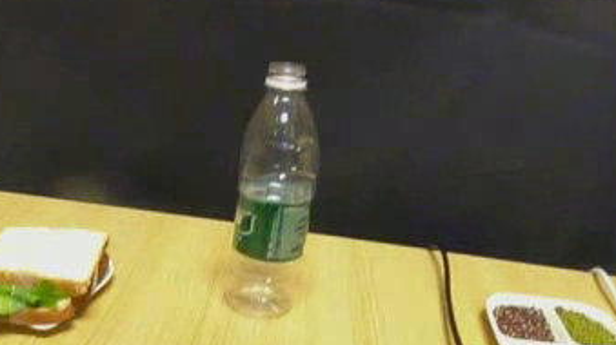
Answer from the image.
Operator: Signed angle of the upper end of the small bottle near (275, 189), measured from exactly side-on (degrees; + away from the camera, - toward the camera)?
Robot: -12
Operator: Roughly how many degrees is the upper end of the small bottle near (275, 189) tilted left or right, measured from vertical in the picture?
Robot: right by 8 degrees
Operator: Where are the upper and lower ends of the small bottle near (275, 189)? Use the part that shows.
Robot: (288, 62) and (253, 315)
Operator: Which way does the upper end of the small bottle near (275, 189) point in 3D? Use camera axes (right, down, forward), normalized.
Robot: (0.14, -0.98, -0.15)
